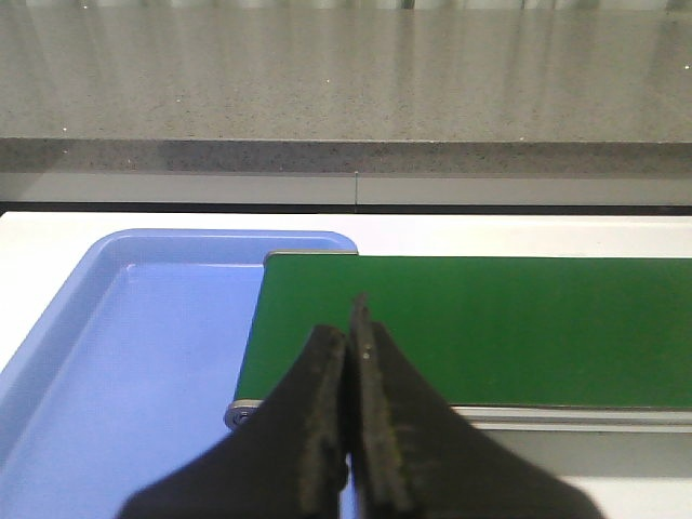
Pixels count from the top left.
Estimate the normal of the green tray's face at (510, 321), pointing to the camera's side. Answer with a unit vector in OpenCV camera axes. [-0.01, -0.79, -0.61]
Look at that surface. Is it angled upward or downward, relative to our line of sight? Upward
